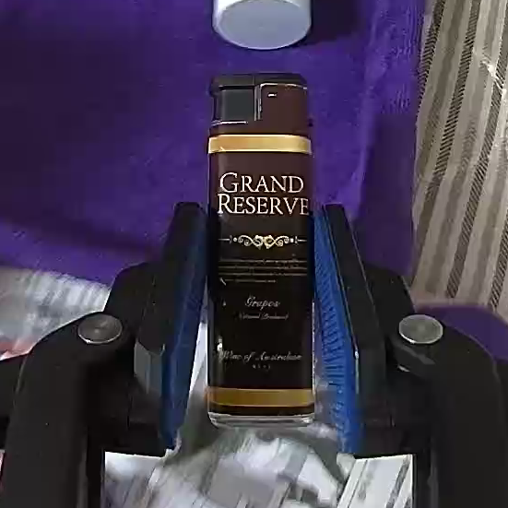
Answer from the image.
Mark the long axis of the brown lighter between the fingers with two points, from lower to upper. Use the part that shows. (259, 425) and (262, 74)
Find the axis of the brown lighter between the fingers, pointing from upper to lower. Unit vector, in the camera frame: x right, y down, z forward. [-0.01, 1.00, -0.06]
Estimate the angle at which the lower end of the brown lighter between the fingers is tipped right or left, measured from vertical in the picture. 0 degrees.
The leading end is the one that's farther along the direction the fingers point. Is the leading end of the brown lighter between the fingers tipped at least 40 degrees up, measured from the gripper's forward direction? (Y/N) Y
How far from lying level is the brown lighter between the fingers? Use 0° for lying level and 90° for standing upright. 7 degrees.
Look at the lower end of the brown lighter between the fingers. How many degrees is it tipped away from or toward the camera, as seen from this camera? 4 degrees toward the camera.
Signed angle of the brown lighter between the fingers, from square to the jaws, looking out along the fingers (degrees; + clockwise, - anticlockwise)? 1
